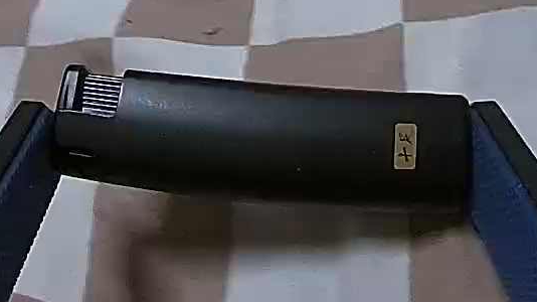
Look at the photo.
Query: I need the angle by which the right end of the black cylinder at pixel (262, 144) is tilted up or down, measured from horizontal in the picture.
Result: 4 degrees down
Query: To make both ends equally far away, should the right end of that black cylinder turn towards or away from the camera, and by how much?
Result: turn it 4 degrees away from the camera
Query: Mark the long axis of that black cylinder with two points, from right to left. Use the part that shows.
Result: (470, 152) and (55, 121)
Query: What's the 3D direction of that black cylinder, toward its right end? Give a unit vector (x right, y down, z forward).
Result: [1.00, 0.08, -0.05]
